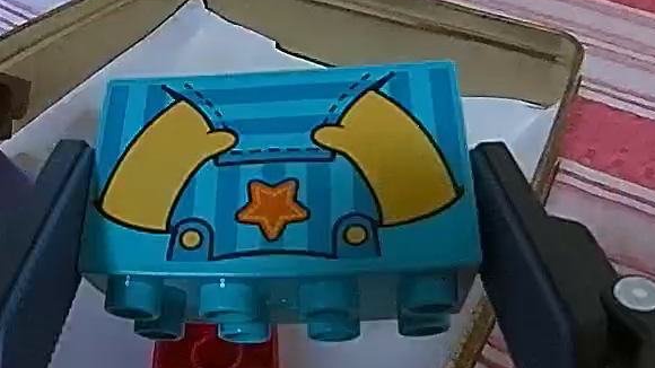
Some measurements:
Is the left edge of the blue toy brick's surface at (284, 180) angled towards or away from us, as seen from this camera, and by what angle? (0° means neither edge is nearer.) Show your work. Normal (right, down, forward): [-0.05, -0.43, -0.90]
Result: 7° away.
